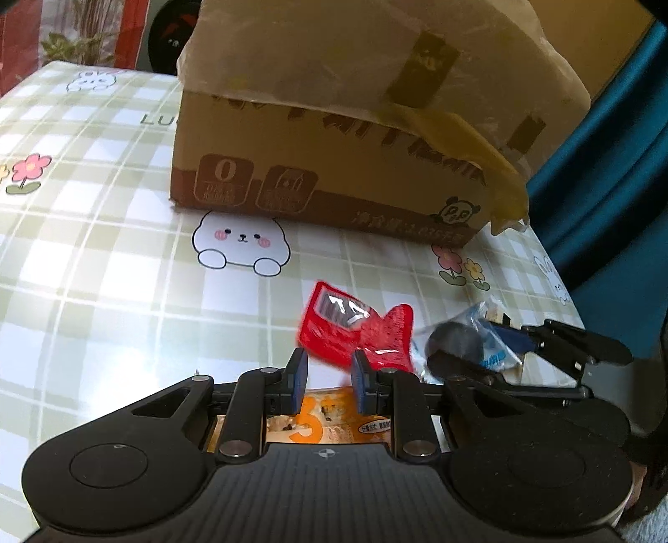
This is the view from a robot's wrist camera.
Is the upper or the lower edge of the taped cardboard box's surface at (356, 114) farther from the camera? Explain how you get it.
Normal (right, down, forward): (0.21, 0.85, -0.49)
Result: The lower edge.
